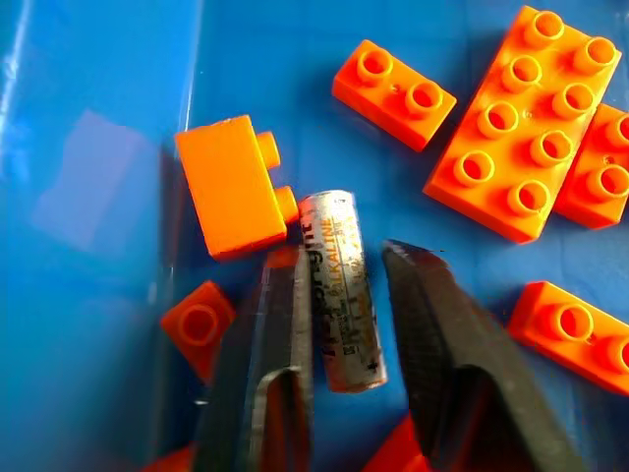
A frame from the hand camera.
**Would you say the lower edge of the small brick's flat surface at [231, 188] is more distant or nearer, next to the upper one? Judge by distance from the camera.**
Nearer

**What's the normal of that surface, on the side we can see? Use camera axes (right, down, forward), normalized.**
[0.10, -0.17, -0.98]

